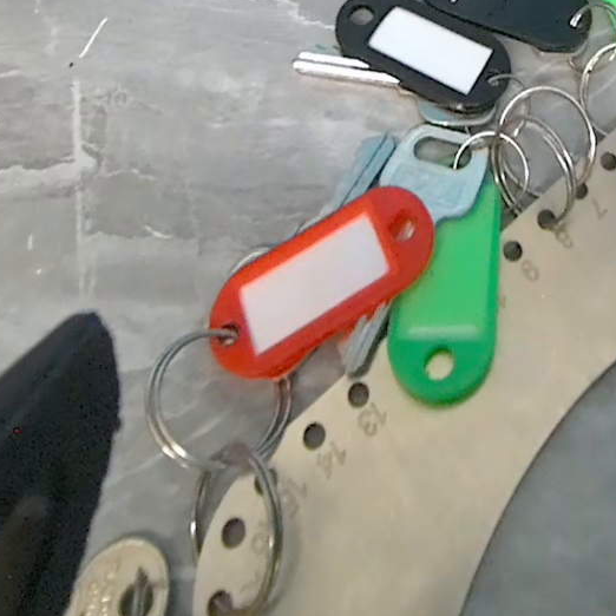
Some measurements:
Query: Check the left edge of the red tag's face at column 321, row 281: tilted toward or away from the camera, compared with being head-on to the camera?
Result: away from the camera
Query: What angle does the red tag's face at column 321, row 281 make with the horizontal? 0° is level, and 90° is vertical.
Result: 8 degrees
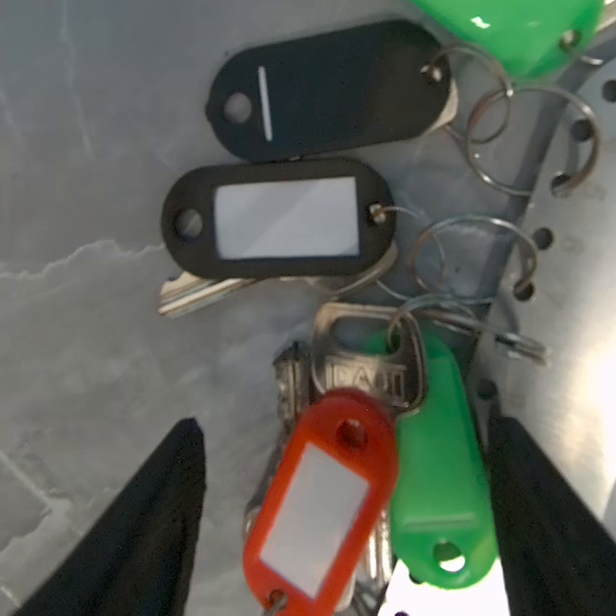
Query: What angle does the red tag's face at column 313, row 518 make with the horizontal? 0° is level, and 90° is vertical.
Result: 6 degrees
